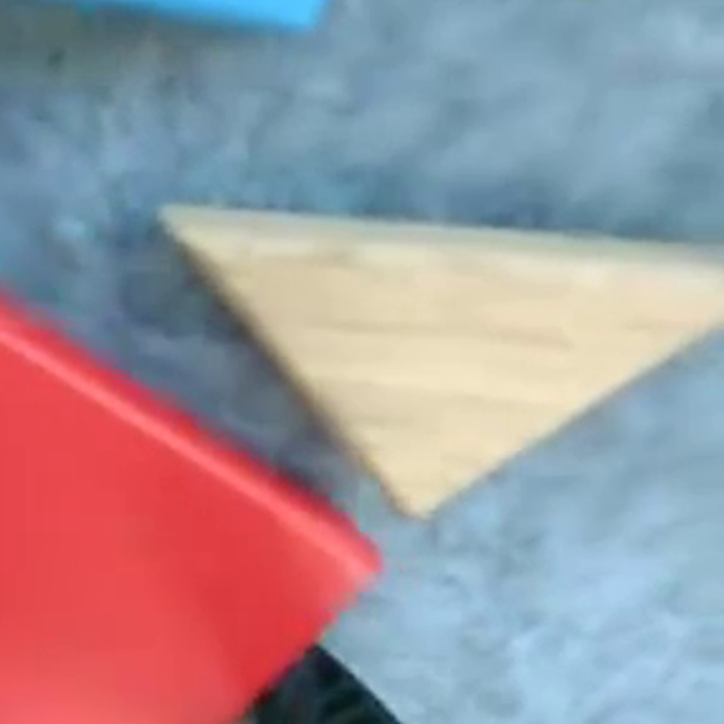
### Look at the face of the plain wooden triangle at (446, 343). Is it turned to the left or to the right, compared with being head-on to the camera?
to the right

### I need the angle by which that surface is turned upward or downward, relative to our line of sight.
downward by 25 degrees

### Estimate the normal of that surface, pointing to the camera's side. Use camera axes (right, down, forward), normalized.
x=0.28, y=0.41, z=-0.87

